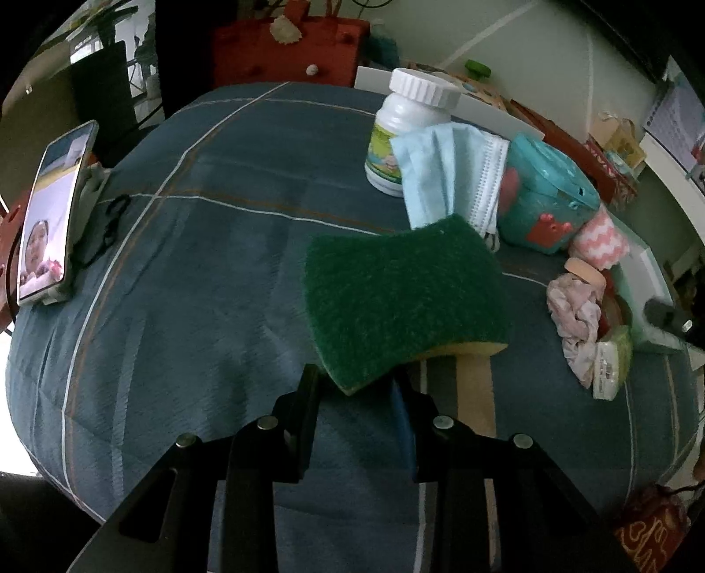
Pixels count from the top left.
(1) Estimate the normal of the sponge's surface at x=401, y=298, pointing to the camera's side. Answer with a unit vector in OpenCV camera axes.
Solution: (0.05, -0.47, -0.88)
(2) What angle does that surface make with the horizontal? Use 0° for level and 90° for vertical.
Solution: 8 degrees
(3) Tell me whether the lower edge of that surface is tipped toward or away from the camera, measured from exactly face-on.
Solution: toward
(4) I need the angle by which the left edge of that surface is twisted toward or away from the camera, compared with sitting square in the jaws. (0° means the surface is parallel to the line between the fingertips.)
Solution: 2 degrees toward
